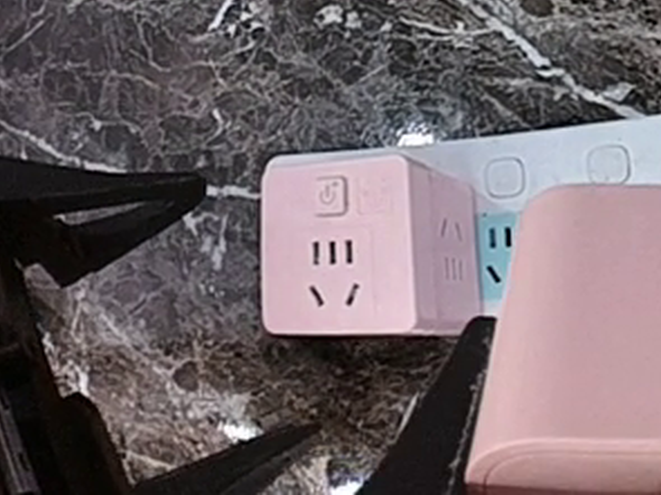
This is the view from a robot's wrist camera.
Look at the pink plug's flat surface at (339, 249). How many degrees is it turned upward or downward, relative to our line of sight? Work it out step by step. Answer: Normal (right, down, forward): x=-0.51, y=-0.09, z=-0.86
Result: upward by 6 deg
